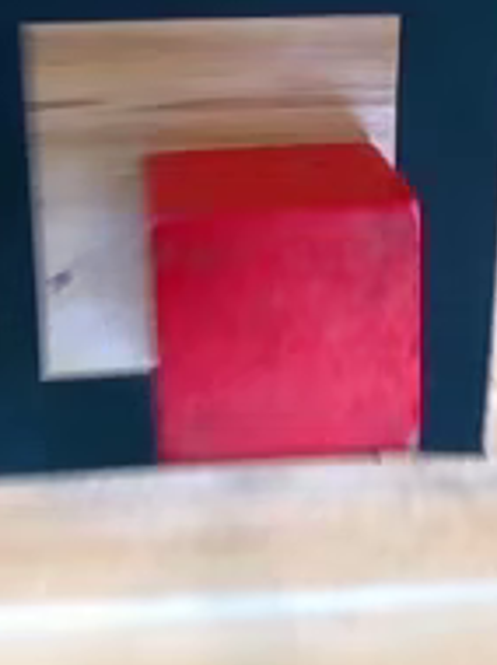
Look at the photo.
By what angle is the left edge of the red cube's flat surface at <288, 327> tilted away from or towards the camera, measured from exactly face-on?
Towards by 7°.
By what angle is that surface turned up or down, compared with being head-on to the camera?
Down by 21°.
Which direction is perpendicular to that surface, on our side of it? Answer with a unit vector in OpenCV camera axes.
x=0.08, y=0.35, z=-0.93
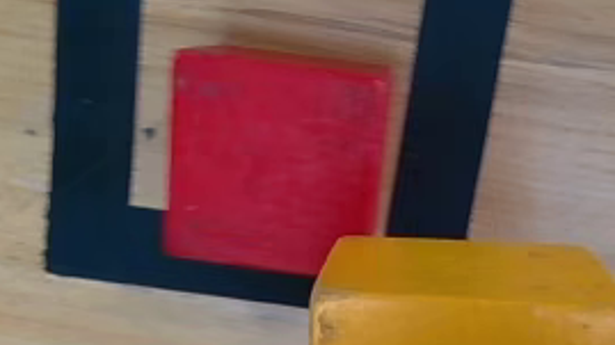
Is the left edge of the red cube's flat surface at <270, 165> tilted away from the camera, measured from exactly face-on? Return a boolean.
True
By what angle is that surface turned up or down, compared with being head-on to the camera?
Down by 15°.
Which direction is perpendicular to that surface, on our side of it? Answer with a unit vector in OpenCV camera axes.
x=-0.11, y=0.26, z=-0.96
